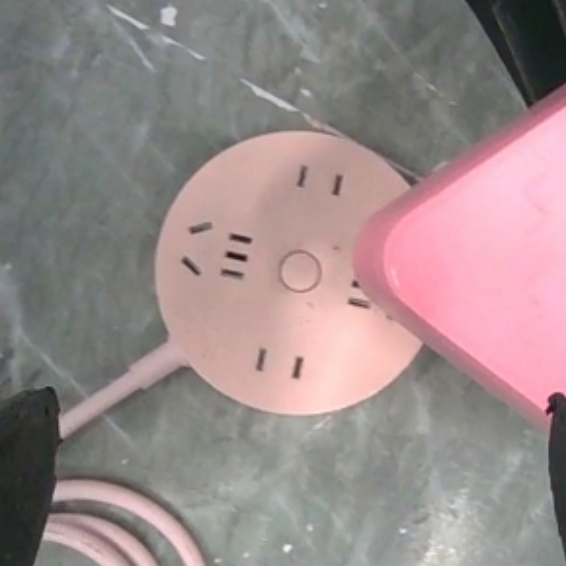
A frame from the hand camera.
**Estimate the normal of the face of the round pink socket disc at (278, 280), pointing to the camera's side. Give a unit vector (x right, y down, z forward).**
[0.05, -0.11, -0.99]

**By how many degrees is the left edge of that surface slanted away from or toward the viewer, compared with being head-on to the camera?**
3° toward the viewer

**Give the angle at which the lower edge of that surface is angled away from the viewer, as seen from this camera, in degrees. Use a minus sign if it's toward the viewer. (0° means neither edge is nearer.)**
-6

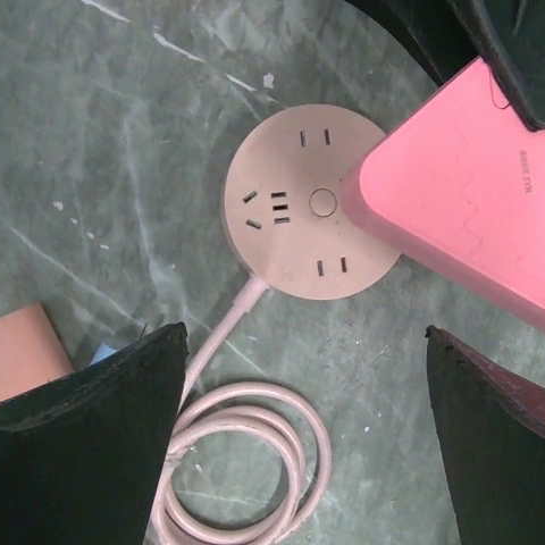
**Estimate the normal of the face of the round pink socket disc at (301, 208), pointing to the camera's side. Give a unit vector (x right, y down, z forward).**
[0.16, 0.04, -0.99]

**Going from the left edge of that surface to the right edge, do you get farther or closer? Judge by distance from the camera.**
farther

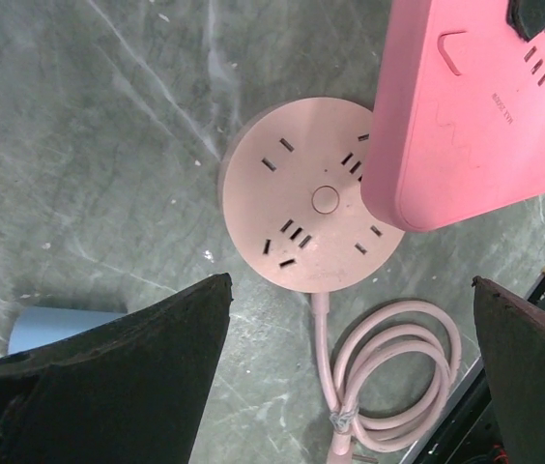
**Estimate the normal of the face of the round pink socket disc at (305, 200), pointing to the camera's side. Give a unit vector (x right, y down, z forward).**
[0.18, 0.24, -0.95]

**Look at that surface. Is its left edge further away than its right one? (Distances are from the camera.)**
no

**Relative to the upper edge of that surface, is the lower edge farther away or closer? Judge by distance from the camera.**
farther away

